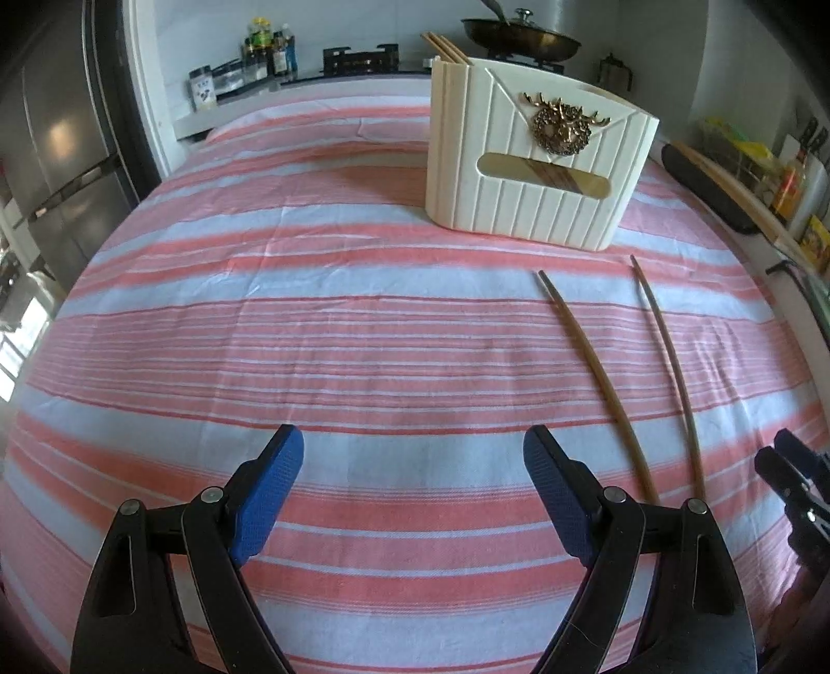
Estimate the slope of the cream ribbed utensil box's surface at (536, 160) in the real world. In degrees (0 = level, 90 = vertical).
90°
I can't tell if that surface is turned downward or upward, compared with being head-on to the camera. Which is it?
down
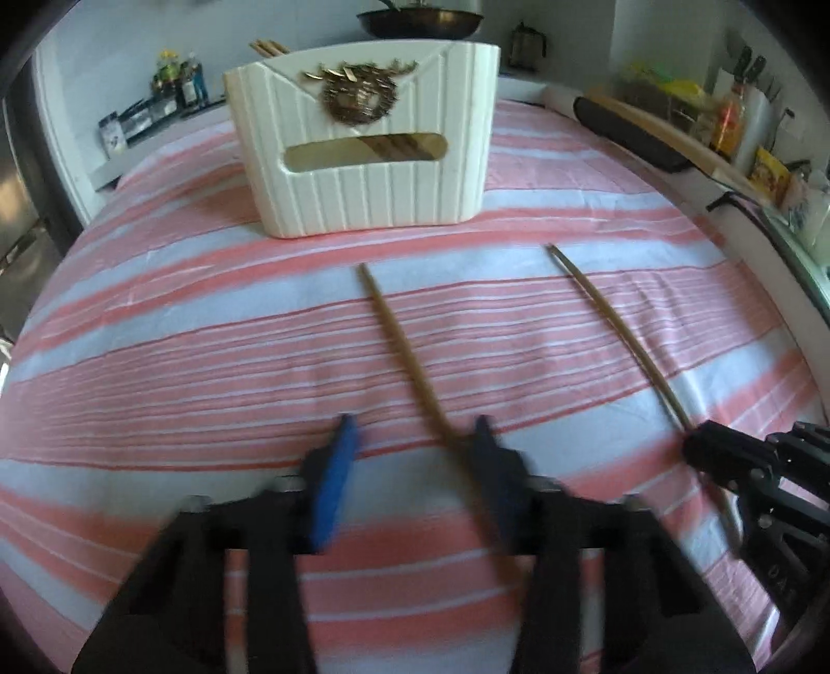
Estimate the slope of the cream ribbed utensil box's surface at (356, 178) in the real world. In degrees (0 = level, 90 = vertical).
90°
